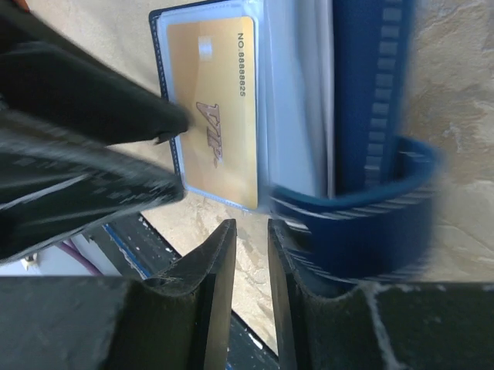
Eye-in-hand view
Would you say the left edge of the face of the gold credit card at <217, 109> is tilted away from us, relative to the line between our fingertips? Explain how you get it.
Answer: Normal (right, down, forward): x=-0.65, y=0.35, z=-0.67
Line between the fingertips: x=1.00, y=0.00, z=-0.02
Result: Yes.
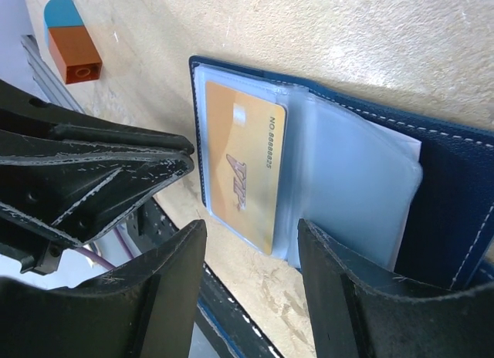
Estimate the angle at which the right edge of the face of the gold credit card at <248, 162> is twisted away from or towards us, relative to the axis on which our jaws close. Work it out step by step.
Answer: Normal (right, down, forward): x=-0.73, y=0.34, z=-0.59
Line between the fingertips: x=1.00, y=0.00, z=-0.02
Result: Towards by 46 deg.
